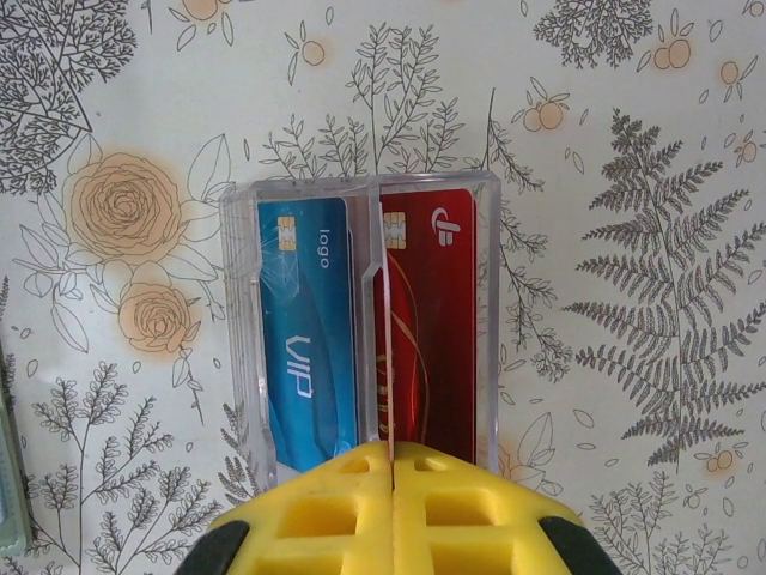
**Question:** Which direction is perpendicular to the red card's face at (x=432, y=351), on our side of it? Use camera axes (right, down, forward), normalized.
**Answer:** (0.06, 0.03, -1.00)

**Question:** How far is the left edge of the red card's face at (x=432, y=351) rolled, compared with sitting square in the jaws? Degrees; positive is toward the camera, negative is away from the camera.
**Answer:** 4

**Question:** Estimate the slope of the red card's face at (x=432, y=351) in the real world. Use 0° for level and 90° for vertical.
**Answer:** 7 deg

